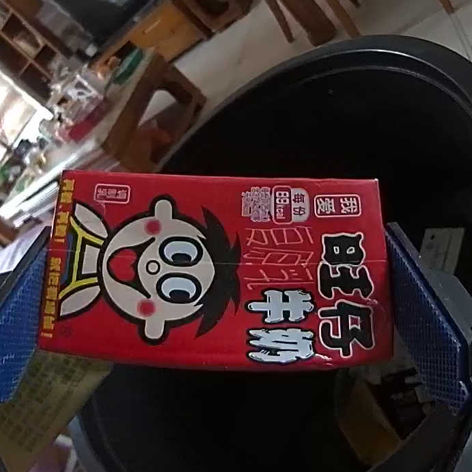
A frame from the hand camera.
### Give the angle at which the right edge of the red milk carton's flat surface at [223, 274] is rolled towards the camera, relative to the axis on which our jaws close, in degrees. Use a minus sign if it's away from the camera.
2

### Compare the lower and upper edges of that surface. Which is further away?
the upper edge

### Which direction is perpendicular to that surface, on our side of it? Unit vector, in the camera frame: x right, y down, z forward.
[0.01, -0.25, -0.97]

